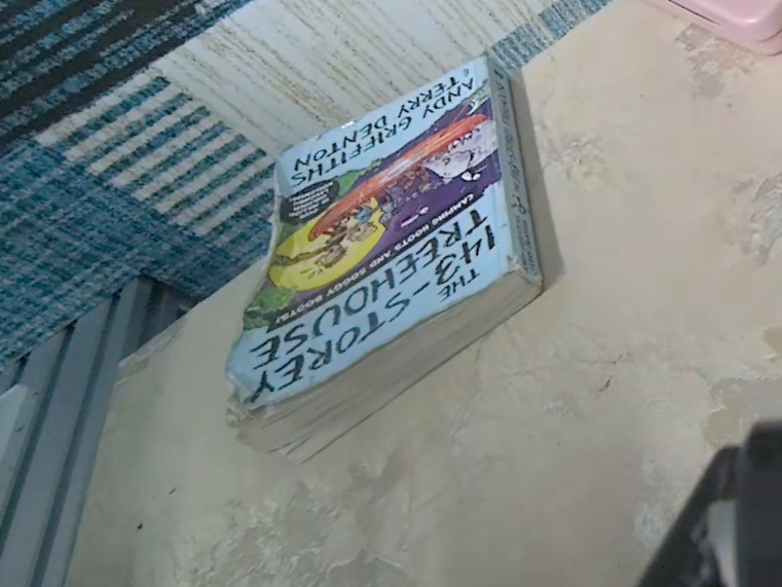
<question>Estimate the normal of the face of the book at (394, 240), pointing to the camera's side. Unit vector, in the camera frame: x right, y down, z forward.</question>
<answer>[-0.60, -0.57, -0.57]</answer>
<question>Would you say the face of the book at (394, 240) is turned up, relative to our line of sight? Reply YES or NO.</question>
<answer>YES</answer>
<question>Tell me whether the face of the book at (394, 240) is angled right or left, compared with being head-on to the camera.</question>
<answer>left</answer>
